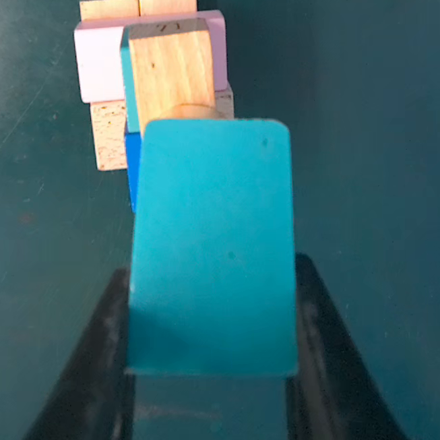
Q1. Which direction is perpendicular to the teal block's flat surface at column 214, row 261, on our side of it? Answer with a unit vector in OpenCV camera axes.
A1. [0.06, 0.00, -1.00]

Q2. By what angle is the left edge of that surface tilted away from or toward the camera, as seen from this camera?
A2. 3 degrees toward the camera

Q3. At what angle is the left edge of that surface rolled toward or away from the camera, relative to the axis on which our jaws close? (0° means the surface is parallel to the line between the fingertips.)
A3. 0 degrees

